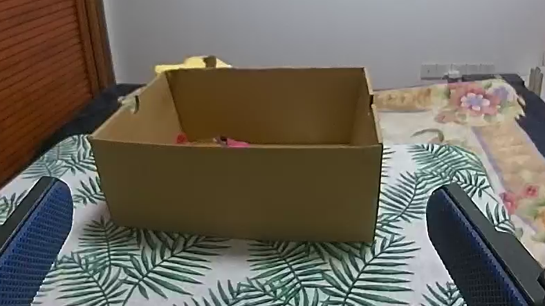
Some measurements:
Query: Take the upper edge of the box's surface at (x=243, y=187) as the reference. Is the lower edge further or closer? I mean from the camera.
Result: Further
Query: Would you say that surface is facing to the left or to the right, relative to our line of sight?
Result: Left
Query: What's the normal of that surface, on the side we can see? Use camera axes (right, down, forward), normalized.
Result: (-0.12, 0.53, -0.84)
